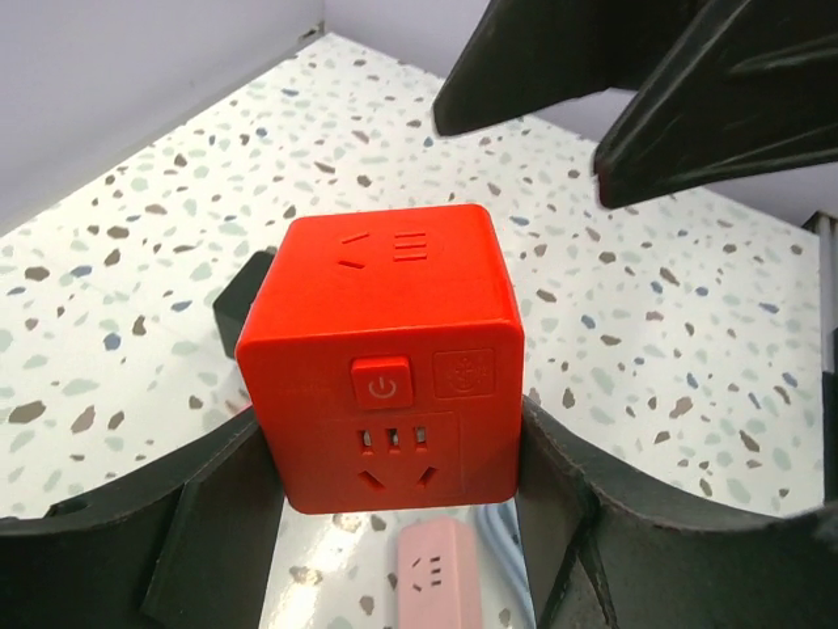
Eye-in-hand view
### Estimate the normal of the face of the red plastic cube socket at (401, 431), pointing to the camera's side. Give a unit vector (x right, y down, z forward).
[0.01, 0.54, -0.84]

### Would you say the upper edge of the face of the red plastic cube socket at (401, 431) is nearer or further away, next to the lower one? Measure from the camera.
nearer

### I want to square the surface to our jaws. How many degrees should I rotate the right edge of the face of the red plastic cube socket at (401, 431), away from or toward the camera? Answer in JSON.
{"turn": "toward", "degrees": 1}

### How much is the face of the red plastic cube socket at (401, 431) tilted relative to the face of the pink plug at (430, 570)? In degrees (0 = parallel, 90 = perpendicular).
74°

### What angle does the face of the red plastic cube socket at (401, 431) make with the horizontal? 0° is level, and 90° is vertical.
70°

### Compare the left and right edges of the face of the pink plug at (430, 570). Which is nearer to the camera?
the right edge

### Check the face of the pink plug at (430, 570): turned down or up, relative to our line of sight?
up

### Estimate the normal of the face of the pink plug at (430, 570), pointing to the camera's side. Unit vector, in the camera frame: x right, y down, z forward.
[-0.62, -0.46, -0.63]

